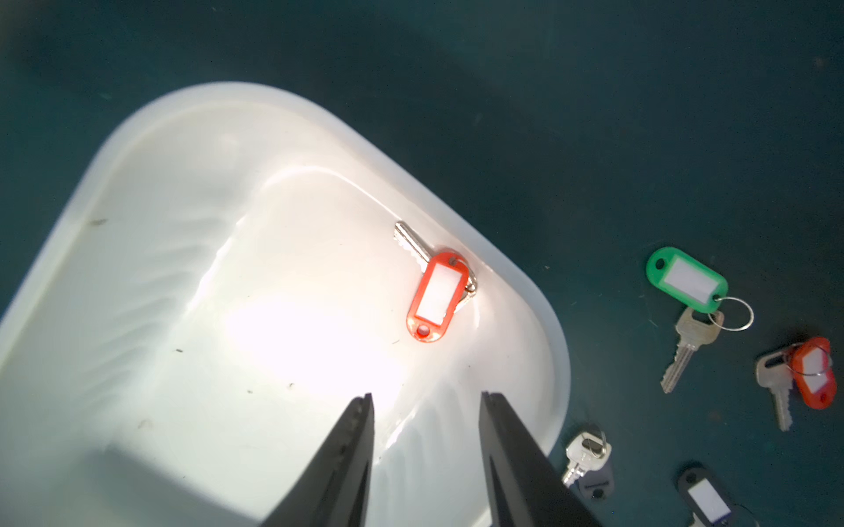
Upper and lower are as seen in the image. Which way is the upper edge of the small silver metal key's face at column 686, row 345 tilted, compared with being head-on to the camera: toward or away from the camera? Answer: toward the camera
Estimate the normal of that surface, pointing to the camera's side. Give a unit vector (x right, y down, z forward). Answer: (0.02, 0.23, -0.97)
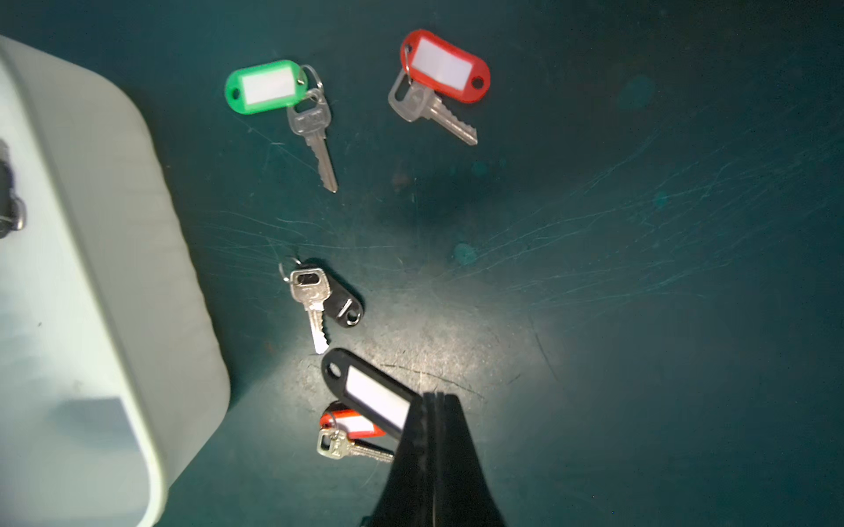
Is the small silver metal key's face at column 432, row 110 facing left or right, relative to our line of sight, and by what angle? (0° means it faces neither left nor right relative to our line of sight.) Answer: 4 deg left
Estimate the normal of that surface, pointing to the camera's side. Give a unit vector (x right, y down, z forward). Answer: (-0.10, 0.28, -0.96)
